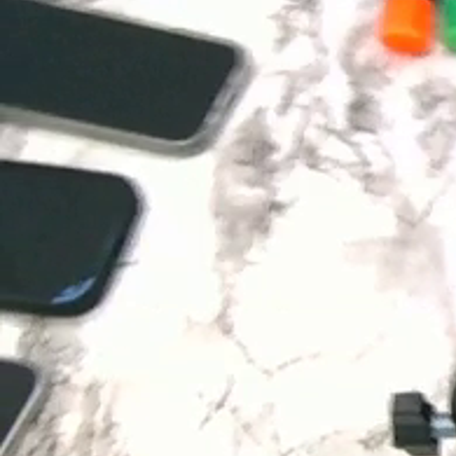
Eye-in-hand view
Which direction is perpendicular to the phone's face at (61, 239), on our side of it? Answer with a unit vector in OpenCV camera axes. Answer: [-0.21, -0.55, -0.81]
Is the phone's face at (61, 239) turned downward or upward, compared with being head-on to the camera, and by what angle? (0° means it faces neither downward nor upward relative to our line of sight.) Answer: up by 34°
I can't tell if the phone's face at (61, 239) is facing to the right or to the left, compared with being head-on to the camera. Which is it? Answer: left
